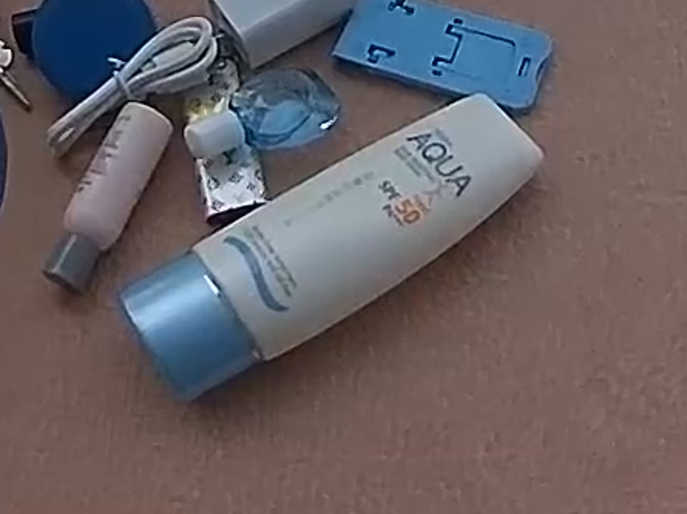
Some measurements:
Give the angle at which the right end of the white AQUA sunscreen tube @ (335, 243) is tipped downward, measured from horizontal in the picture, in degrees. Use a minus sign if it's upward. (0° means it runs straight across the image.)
-32
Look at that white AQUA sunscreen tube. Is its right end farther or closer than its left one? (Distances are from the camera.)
farther
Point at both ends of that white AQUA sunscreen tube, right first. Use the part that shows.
(520, 121) and (144, 354)
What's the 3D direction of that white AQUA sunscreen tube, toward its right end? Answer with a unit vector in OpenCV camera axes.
(0.82, -0.54, 0.21)
